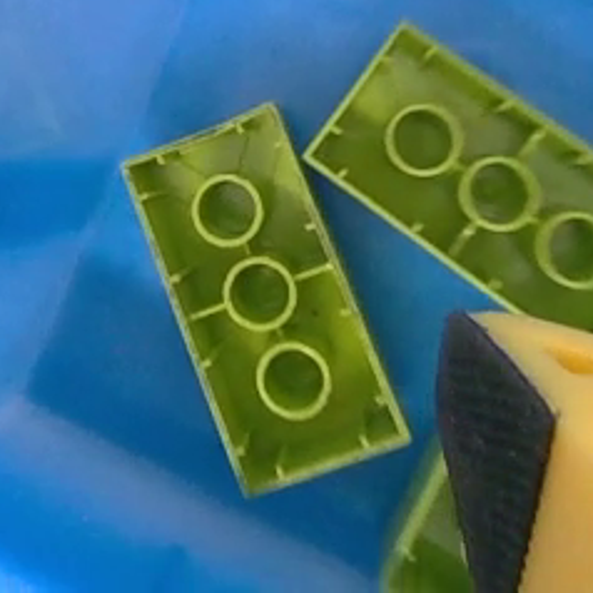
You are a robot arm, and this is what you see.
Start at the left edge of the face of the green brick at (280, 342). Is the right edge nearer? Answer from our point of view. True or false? true
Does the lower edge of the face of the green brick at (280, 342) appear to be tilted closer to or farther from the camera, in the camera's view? farther
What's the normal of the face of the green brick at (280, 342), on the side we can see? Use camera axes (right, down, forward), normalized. (-0.14, 0.17, -0.98)
